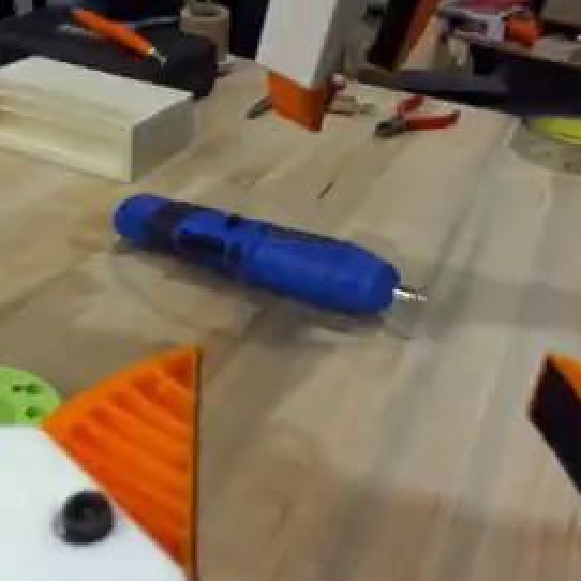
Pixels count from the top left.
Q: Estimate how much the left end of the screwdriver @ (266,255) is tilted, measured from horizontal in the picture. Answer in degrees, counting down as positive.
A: -16
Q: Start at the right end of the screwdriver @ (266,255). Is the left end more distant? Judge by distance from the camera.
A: yes
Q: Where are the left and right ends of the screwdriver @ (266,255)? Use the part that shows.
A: (115,210) and (423,301)
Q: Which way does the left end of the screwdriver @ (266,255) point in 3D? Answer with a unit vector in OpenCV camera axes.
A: [-0.91, -0.29, 0.29]
